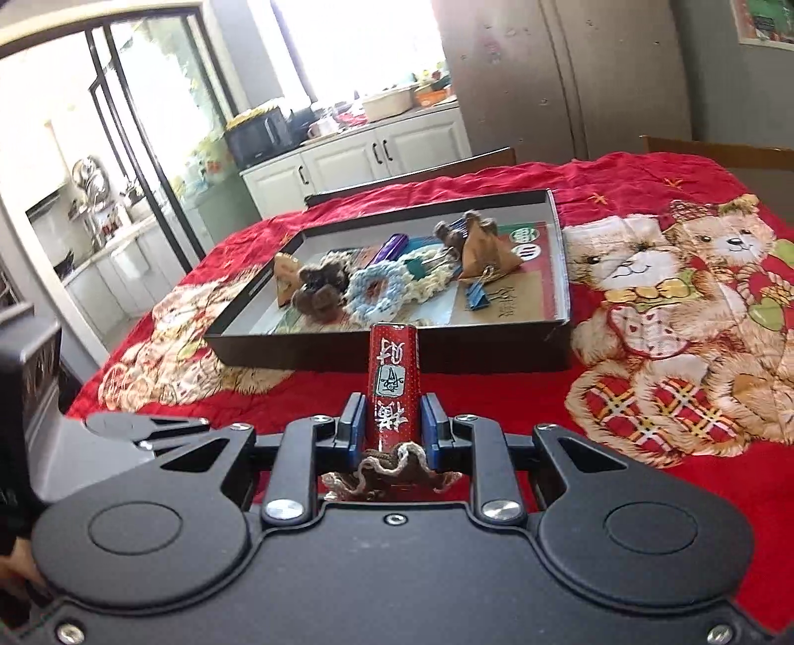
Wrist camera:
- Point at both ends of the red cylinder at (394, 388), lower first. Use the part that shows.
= (394, 452) and (394, 323)
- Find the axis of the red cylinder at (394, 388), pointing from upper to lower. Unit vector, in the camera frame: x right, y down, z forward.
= [0.01, 0.73, -0.69]
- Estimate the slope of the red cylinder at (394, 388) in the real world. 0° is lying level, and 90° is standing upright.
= 8 degrees
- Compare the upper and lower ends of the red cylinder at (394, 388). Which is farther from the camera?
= the upper end
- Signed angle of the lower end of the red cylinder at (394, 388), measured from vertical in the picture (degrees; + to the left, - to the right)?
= 0
